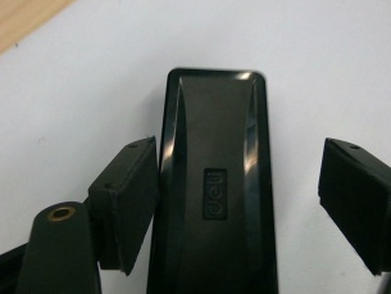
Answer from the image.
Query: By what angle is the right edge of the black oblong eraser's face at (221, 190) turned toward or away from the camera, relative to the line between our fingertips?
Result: 1° away
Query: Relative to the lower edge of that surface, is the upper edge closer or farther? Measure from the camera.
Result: farther
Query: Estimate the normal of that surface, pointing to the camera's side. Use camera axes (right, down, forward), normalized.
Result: x=-0.05, y=-0.31, z=-0.95
